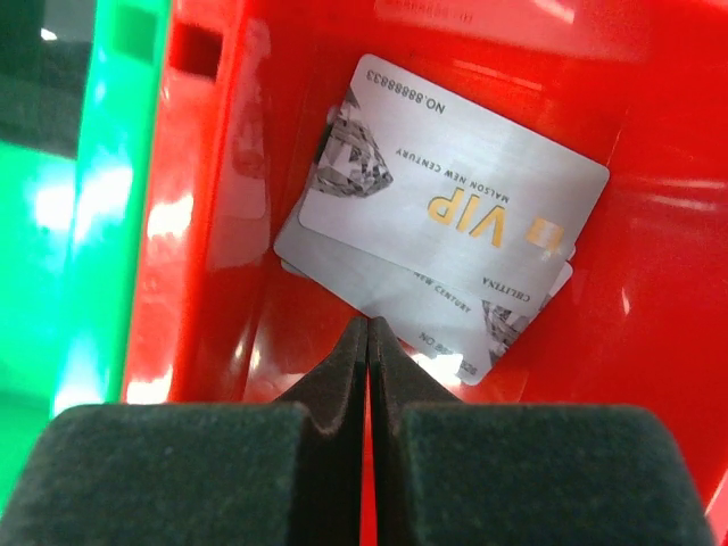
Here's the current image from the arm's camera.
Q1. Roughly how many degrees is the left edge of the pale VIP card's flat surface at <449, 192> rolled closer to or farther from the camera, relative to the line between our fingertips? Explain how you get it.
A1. Normal (right, down, forward): (-0.04, 0.25, -0.97)
Line between the fingertips: (1.00, -0.01, -0.02)
Result: farther by 1°

